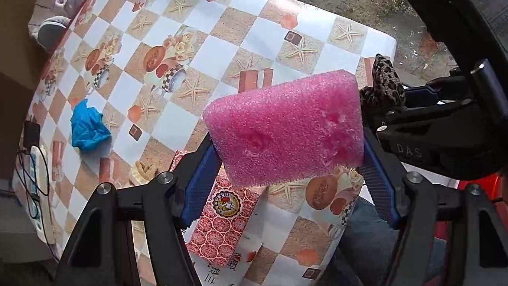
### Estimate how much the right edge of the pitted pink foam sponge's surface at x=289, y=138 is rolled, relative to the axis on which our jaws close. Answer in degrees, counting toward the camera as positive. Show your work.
Normal (right, down, forward): [-0.15, 0.43, -0.89]
Line between the fingertips: [0.99, 0.03, -0.14]
Result: 1

